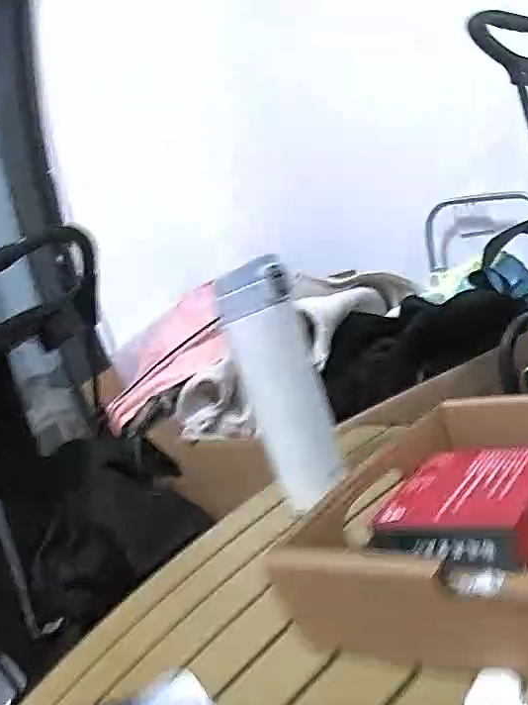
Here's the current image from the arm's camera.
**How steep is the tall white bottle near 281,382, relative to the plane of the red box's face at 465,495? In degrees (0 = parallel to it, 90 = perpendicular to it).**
89 deg

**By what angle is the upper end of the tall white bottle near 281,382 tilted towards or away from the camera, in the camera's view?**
12 deg towards the camera

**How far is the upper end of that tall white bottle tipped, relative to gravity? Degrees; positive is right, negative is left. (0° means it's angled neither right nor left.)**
0

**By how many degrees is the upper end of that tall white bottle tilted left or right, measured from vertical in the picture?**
19 deg left

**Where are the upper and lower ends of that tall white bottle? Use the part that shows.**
243,262 and 325,502

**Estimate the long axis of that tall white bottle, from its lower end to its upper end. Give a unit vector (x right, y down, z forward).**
[-0.35, -0.93, -0.15]

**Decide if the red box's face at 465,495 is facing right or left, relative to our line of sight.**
Left

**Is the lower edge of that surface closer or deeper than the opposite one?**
Closer

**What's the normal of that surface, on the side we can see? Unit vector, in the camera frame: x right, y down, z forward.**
[-0.37, -0.92, -0.15]

